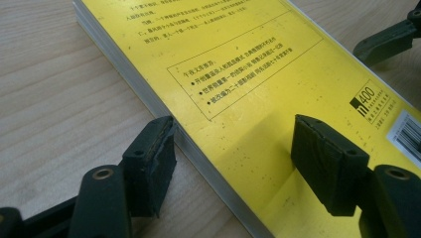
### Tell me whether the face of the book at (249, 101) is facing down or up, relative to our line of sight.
Up.

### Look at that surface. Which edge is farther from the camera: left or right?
Right.

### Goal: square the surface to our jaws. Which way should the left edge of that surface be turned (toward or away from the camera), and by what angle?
Turn it 16° away from the camera.

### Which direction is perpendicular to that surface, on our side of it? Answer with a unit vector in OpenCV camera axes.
x=0.27, y=-0.44, z=-0.86

